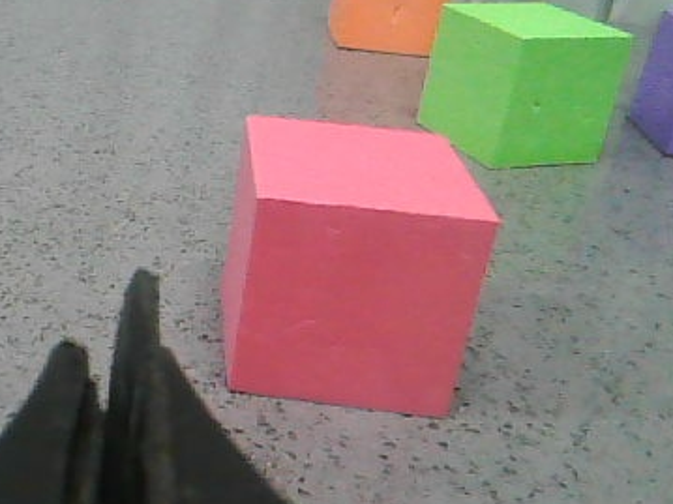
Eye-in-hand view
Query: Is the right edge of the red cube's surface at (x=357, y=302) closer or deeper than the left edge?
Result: Deeper
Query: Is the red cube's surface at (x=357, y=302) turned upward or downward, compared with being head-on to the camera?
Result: Down
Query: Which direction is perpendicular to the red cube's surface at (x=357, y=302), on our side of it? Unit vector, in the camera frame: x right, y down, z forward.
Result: [0.13, 0.44, -0.89]
